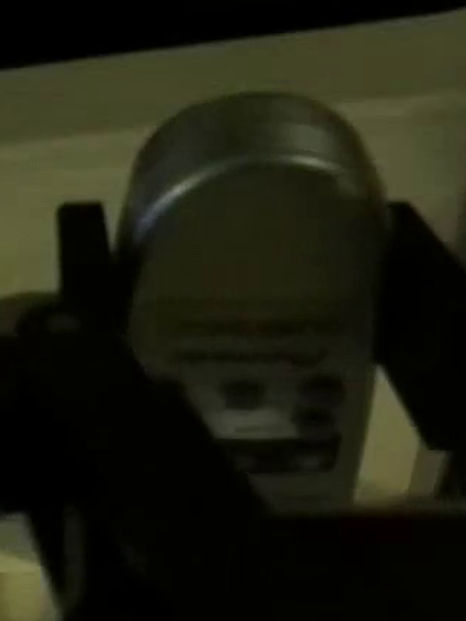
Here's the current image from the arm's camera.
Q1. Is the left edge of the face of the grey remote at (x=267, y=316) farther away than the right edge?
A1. Nope.

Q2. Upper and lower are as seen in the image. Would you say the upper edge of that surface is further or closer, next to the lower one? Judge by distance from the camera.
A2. Closer.

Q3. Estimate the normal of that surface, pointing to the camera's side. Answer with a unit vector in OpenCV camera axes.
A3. [0.13, 0.54, -0.83]

